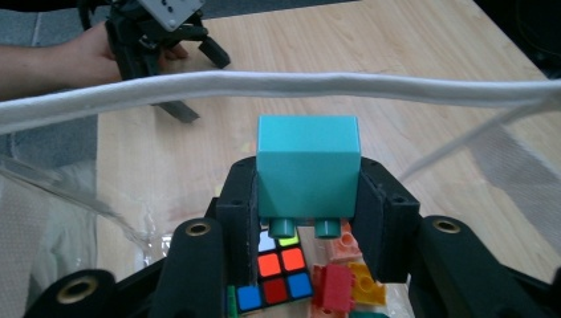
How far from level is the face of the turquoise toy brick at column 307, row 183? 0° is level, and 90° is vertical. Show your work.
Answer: Normal (right, down, forward): x=-0.03, y=0.21, z=-0.98
Up: x=0.06, y=-0.48, z=-0.88
Result: 41 deg
